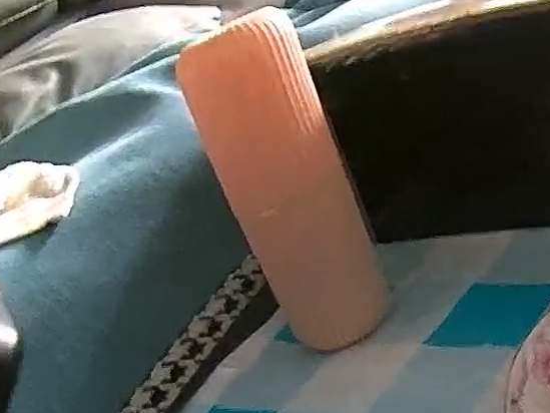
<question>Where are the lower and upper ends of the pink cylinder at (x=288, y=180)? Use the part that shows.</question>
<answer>(x=359, y=339) and (x=226, y=23)</answer>
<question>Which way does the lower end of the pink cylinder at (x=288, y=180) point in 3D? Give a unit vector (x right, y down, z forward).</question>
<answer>[0.42, 0.86, 0.28]</answer>
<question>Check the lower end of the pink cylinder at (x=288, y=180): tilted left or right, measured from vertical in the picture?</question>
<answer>right</answer>
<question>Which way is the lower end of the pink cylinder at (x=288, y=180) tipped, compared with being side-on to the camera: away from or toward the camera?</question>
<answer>away</answer>
